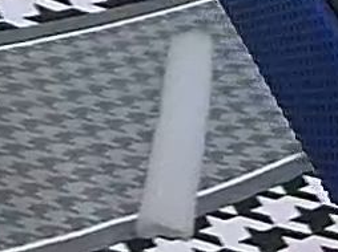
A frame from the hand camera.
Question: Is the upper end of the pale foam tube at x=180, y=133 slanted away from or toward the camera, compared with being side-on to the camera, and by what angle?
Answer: Away from the camera by 38 degrees

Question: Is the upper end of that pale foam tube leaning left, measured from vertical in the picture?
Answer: No

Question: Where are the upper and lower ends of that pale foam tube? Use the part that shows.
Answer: x=195, y=29 and x=161, y=236

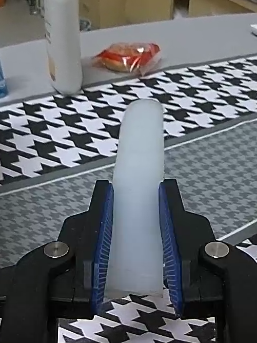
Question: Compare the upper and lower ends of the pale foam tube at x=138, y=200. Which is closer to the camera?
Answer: The lower end

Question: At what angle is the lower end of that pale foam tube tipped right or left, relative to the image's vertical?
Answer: Left by 3 degrees

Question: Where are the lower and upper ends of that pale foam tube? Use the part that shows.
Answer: x=133, y=300 and x=143, y=99

